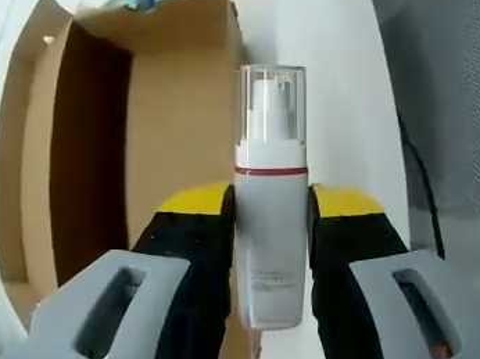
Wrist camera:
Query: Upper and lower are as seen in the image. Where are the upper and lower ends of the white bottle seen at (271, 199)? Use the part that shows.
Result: (271, 65) and (270, 329)
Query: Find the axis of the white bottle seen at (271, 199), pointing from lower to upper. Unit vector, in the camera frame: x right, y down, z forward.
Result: (0.00, -0.99, -0.16)
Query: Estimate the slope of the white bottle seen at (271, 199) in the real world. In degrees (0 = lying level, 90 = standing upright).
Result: 10°
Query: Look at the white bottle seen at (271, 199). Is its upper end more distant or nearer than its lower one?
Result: nearer
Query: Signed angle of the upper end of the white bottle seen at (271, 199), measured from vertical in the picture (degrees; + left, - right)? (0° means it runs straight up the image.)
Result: 0
